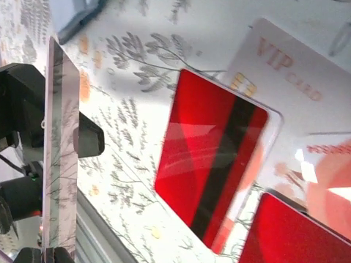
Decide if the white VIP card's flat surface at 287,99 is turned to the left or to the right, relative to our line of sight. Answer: to the left
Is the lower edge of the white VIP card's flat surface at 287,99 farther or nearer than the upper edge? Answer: farther
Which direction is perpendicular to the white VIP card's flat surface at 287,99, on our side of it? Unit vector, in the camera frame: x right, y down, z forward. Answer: [-0.78, 0.16, -0.61]
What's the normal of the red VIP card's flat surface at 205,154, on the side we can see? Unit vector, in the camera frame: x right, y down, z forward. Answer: [-0.77, 0.18, -0.61]
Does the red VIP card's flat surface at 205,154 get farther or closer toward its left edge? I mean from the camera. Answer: farther
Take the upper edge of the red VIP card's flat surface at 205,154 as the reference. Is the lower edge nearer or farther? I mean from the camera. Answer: farther
